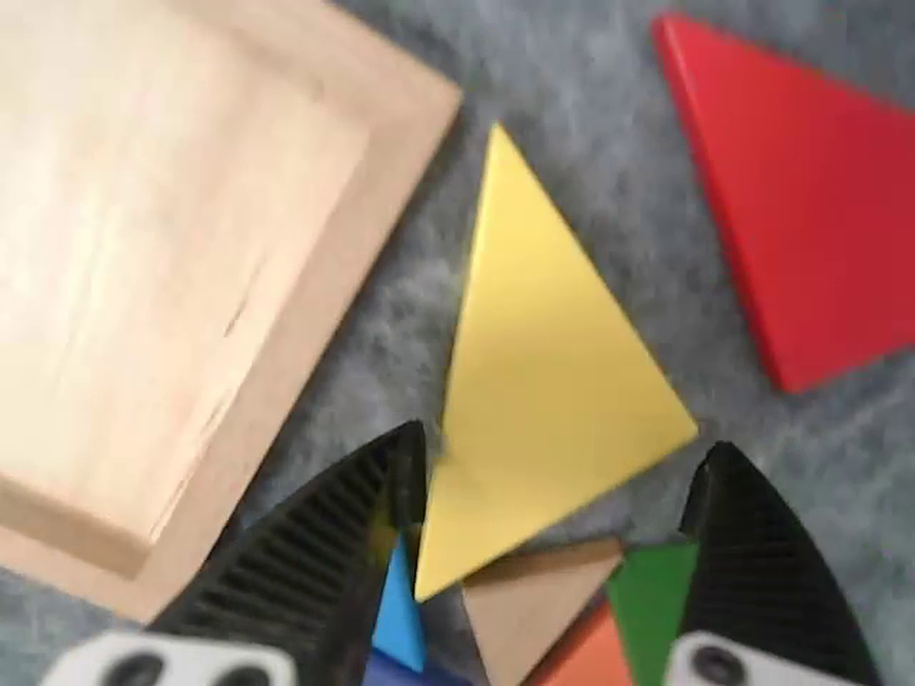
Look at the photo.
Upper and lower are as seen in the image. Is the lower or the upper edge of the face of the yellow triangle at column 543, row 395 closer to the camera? Upper
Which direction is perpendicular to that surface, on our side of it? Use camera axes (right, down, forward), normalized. x=0.00, y=0.36, z=-0.93
